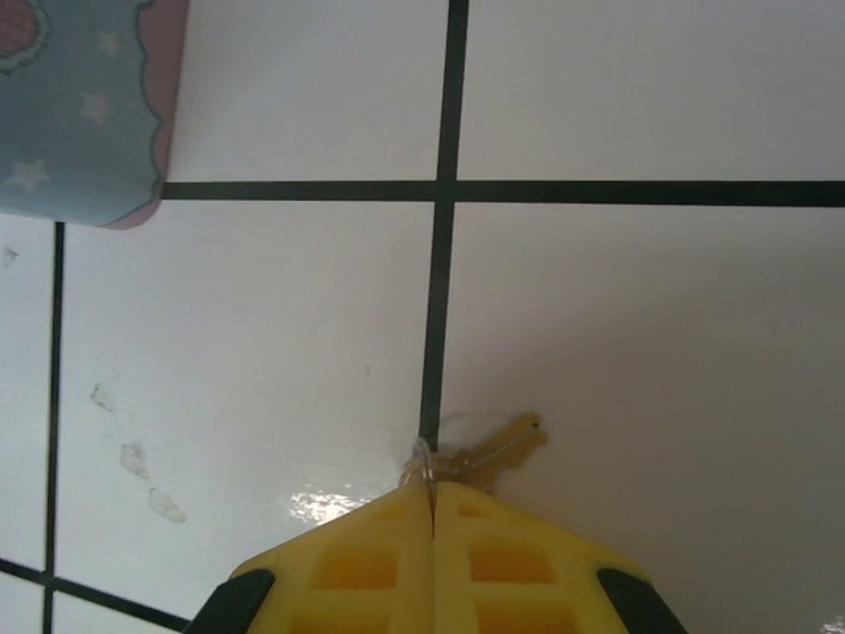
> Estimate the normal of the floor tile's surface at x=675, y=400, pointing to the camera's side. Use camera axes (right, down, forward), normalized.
[-0.32, 0.02, -0.95]
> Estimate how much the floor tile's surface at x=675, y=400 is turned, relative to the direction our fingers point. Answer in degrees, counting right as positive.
-20
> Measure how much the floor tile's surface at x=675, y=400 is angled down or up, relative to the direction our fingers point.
Up by 25°.
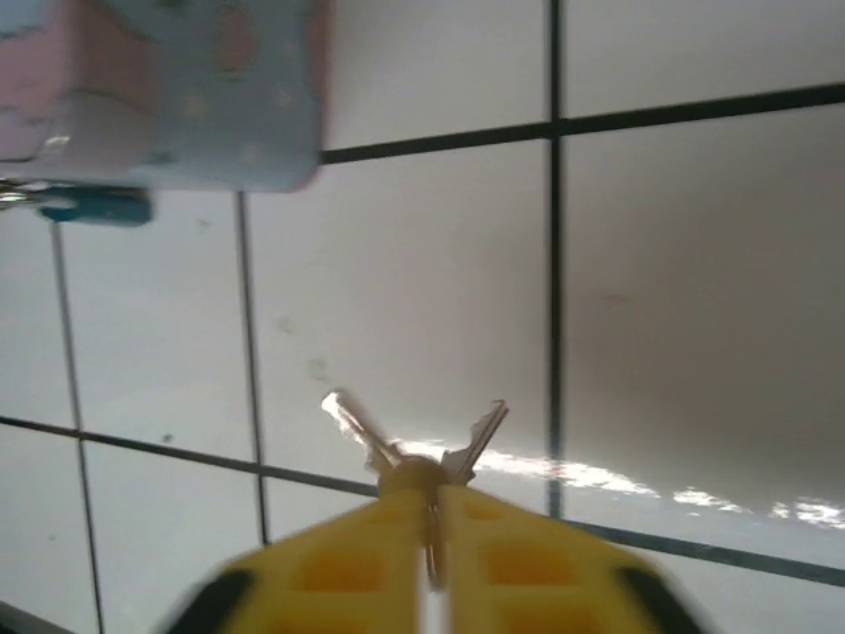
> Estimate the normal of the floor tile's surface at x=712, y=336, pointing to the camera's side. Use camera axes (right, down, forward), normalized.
[-0.42, 0.11, -0.90]
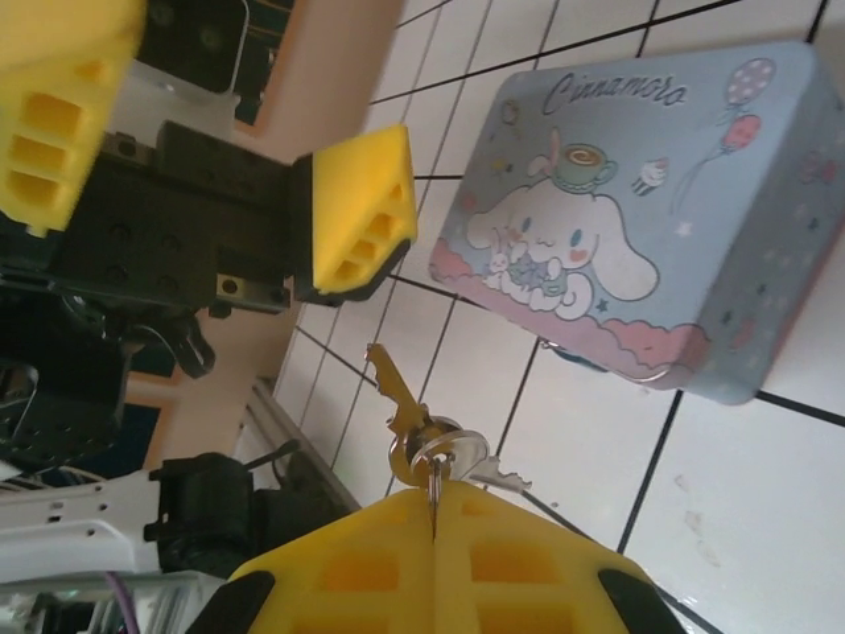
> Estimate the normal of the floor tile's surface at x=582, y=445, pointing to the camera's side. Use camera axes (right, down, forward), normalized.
[-0.79, -0.25, -0.56]
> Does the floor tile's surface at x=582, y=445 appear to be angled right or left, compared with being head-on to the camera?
Left.
